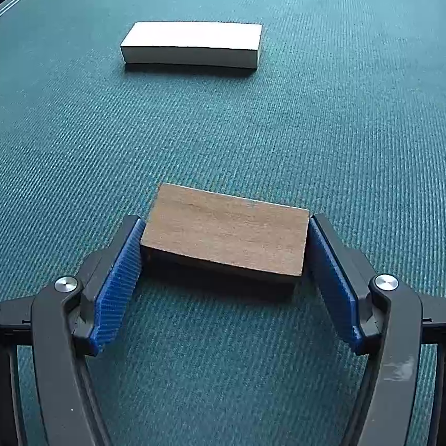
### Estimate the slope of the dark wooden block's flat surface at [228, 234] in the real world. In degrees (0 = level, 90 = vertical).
2°

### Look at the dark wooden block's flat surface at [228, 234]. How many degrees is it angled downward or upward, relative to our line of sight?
upward by 24°

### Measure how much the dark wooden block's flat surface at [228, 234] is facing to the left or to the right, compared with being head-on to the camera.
to the left by 1°

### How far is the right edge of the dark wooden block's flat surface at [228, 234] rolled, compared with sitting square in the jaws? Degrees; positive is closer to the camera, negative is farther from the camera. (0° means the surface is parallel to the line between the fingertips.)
1

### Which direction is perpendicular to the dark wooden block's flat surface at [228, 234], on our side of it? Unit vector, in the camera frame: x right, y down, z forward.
[-0.03, -0.44, -0.90]

